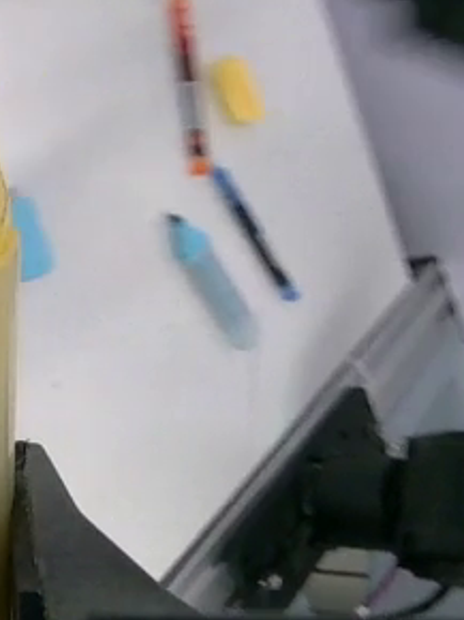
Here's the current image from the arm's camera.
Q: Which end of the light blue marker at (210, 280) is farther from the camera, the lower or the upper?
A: The lower end.
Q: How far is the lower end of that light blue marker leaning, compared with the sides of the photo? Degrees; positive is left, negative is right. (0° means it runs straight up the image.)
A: -32
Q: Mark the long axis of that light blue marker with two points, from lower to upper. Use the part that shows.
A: (253, 347) and (169, 214)
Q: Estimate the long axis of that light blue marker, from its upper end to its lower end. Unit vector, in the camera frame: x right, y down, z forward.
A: (0.45, 0.73, 0.52)
